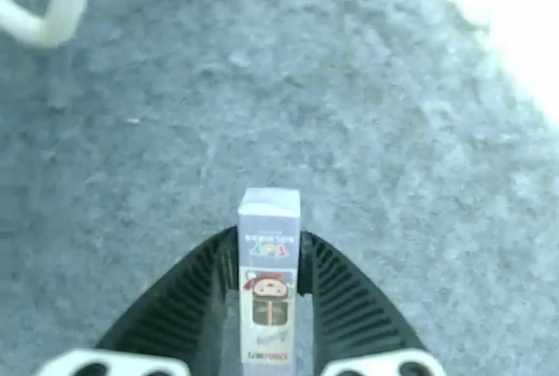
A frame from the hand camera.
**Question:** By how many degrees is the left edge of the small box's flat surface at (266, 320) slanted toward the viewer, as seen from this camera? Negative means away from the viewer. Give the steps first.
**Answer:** Normal (right, down, forward): [-0.01, 0.34, -0.94]
Result: -3

